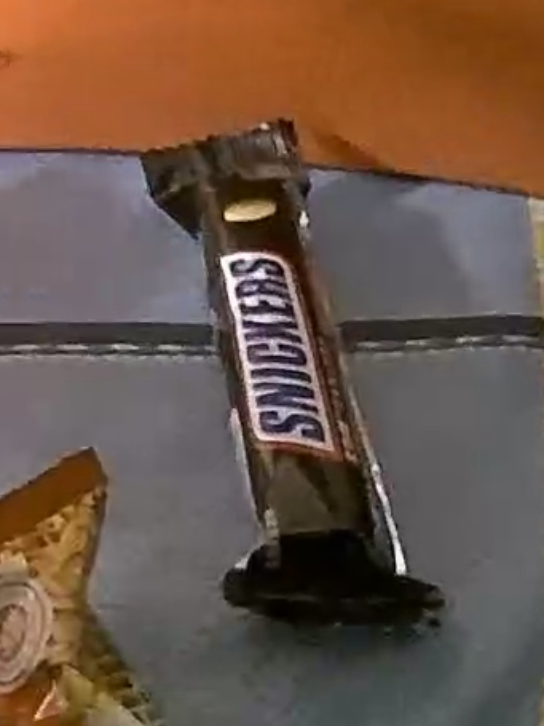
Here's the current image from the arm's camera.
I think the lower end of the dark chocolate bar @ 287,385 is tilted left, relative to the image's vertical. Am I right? No
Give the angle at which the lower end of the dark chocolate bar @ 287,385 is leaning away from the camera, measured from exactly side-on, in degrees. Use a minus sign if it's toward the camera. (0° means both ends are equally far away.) -40
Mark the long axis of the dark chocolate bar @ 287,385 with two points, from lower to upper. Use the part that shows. 337,641 and 228,132
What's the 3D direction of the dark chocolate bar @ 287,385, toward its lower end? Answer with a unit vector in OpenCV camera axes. x=0.15, y=0.77, z=-0.62
